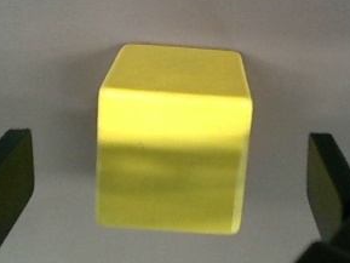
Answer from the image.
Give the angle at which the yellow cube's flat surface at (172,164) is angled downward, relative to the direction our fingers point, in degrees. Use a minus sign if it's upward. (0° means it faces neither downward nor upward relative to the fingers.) 1
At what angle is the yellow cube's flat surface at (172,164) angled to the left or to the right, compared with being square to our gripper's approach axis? 1 degree to the left
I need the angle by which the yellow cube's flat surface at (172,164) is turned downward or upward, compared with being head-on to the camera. 30 degrees downward
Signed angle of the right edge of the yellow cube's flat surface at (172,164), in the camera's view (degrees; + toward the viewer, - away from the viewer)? 4
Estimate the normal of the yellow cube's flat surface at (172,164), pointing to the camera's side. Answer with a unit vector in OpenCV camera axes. x=-0.06, y=0.44, z=-0.90
